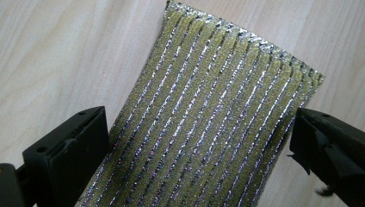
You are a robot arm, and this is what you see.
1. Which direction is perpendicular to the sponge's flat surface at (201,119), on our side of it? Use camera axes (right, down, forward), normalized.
x=-0.05, y=-0.07, z=-1.00
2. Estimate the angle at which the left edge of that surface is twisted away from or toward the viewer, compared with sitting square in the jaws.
3 degrees away.
